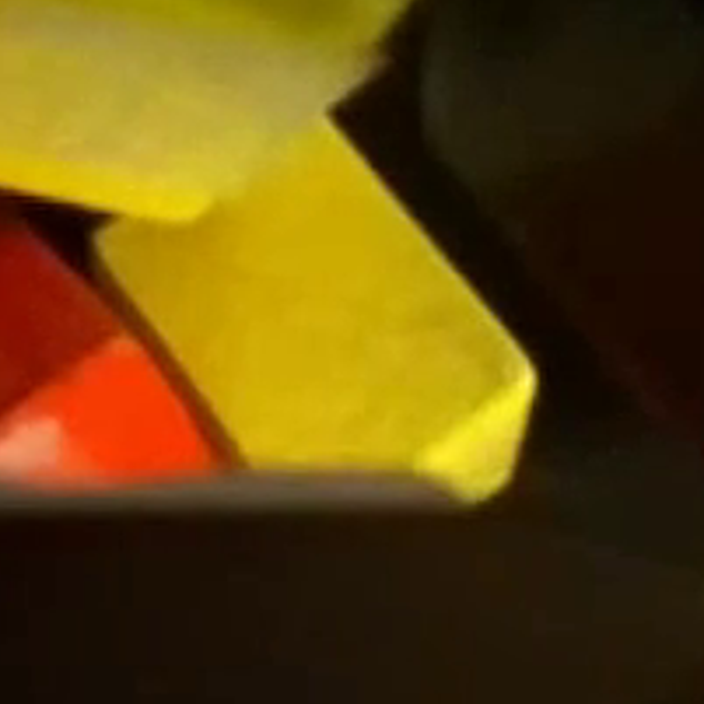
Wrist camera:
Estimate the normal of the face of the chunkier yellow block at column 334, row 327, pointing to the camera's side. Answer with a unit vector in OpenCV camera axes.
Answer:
x=0.03, y=-0.05, z=-1.00
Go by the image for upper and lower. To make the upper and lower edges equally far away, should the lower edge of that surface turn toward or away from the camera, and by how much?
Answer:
Turn it away from the camera by 3 degrees
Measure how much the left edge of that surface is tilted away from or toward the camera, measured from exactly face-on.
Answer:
Toward the camera by 2 degrees
